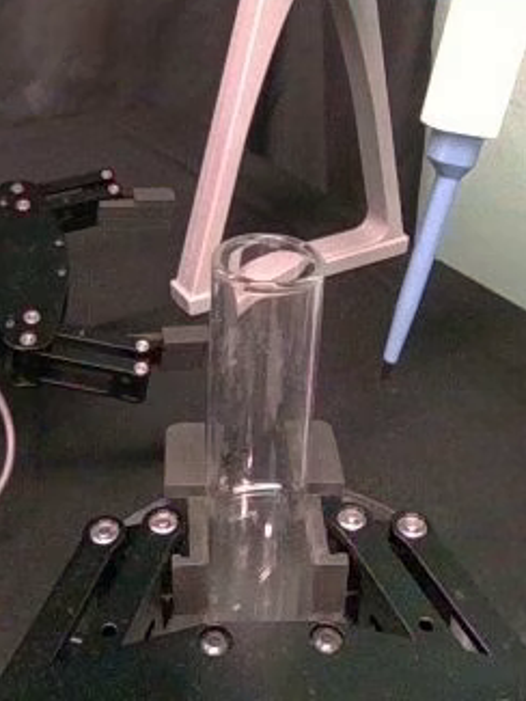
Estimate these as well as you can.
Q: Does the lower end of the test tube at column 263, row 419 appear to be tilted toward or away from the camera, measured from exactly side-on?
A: away
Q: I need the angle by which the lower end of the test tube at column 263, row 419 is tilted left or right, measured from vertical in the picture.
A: 3 deg left
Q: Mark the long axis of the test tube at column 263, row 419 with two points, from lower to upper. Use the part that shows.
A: column 253, row 623 and column 272, row 234
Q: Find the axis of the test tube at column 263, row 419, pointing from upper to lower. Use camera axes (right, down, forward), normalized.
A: x=-0.05, y=0.88, z=0.47
